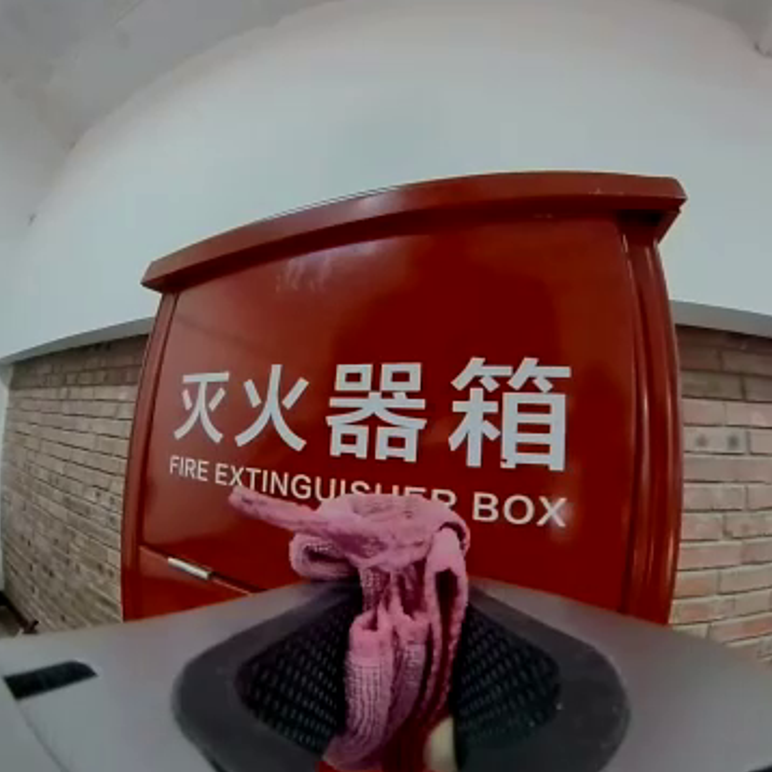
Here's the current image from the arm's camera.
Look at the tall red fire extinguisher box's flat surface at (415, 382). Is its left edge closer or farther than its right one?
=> Farther
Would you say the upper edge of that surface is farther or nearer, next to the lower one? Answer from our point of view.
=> Farther
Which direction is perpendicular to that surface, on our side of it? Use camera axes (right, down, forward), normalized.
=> (-0.35, -0.21, -0.91)
